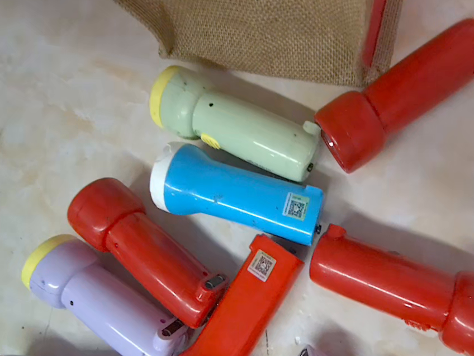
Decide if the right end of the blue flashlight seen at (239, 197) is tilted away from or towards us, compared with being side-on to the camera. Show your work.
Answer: Ends: right (318, 223); left (152, 169)
Axis, left to right (right, down, forward): x=0.92, y=0.27, z=-0.29
Result: Towards us
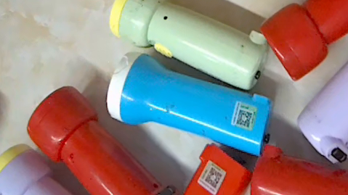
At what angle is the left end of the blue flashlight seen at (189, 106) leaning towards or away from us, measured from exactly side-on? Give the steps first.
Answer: Ends: left (110, 83); right (267, 130)
Axis, right to left (right, down, forward): x=-0.93, y=-0.27, z=0.25
Result: 13 deg away from us
